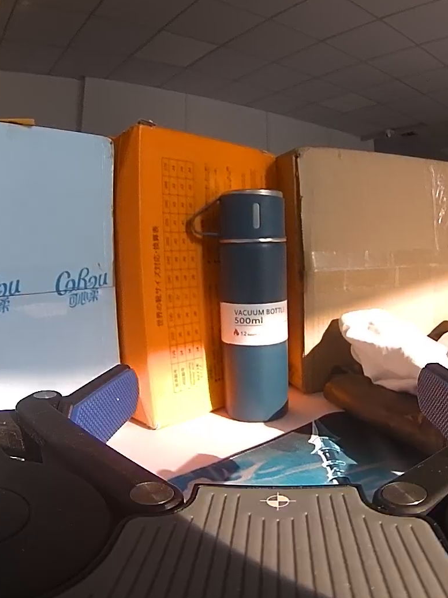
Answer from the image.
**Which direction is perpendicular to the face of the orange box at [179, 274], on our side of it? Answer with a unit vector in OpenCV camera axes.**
x=0.68, y=0.03, z=-0.74

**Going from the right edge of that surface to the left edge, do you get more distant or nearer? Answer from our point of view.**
Nearer

